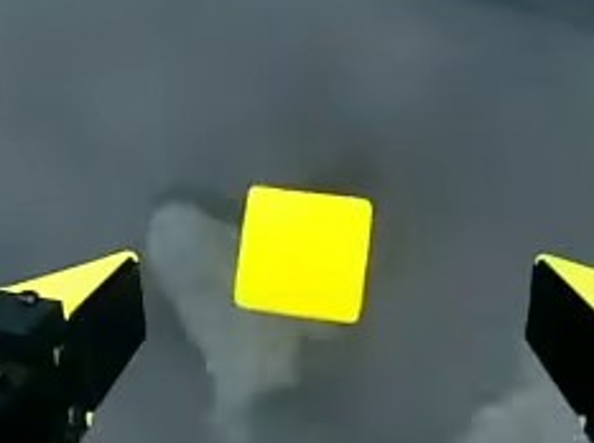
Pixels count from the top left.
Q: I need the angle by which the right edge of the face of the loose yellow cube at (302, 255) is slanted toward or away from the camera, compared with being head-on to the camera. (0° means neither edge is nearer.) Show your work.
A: Normal (right, down, forward): x=-0.11, y=-0.09, z=-0.99
Result: 6° toward
